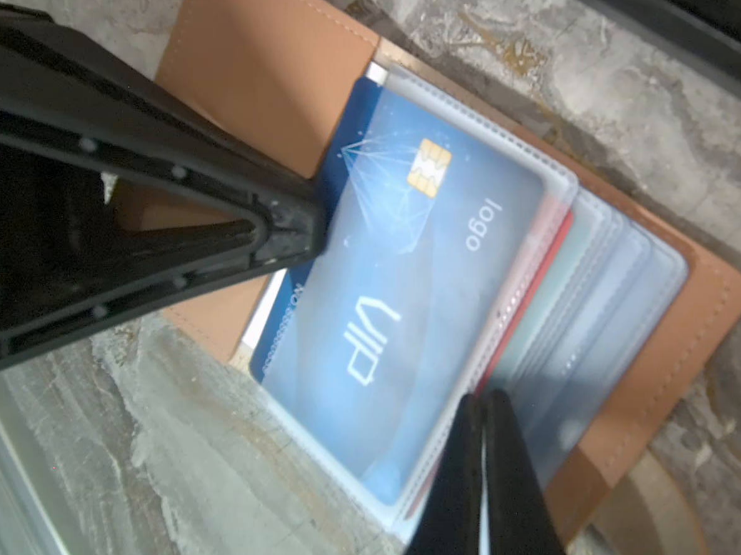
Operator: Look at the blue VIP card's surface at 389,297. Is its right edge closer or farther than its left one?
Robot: Closer
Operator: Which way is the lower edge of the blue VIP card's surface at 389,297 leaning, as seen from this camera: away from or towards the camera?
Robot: Away
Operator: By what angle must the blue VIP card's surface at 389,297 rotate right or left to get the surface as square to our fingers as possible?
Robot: Turn it right by 23°
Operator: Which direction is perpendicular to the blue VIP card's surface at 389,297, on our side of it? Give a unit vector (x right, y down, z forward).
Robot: x=-0.58, y=0.20, z=-0.79
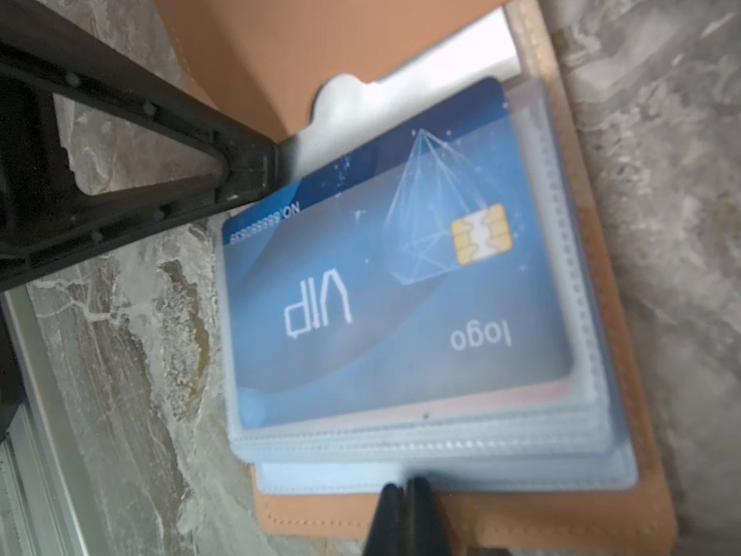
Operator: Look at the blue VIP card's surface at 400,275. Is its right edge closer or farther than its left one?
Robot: Closer
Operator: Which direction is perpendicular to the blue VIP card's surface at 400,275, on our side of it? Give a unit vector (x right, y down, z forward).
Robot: x=-0.58, y=-0.06, z=-0.81
